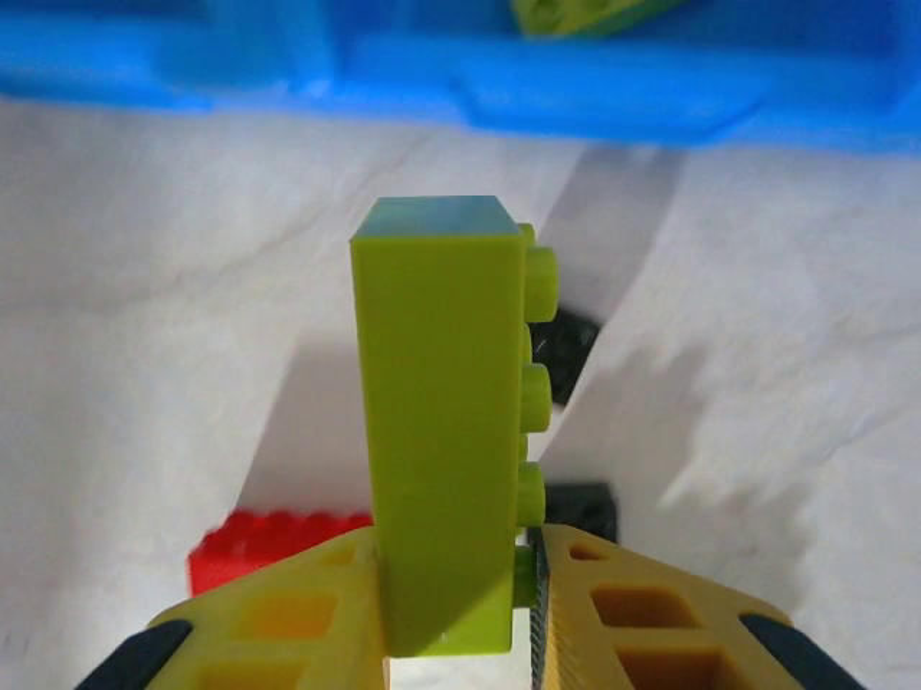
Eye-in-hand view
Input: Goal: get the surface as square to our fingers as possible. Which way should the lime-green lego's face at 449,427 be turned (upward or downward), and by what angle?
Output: turn it 6° down
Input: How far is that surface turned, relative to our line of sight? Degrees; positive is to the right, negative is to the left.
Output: 2
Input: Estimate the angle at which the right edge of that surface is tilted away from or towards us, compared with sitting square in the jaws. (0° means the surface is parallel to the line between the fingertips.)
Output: 2° away
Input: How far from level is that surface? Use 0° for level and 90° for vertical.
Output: 15°
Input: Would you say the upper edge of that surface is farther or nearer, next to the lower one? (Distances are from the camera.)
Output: nearer
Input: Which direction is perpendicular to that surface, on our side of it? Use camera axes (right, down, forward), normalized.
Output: x=0.04, y=0.34, z=-0.94
